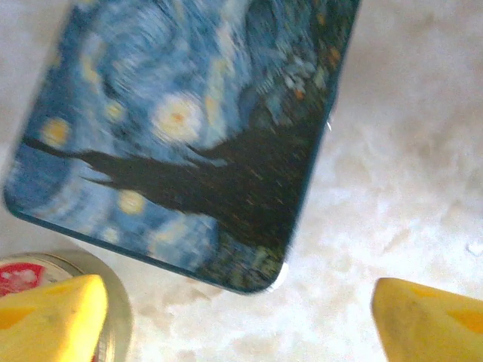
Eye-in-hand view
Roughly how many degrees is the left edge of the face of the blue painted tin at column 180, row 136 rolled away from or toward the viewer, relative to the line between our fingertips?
4 degrees away.
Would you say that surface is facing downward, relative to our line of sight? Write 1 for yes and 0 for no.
0
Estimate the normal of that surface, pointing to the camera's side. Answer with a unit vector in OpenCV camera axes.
[-0.06, -0.13, -0.99]
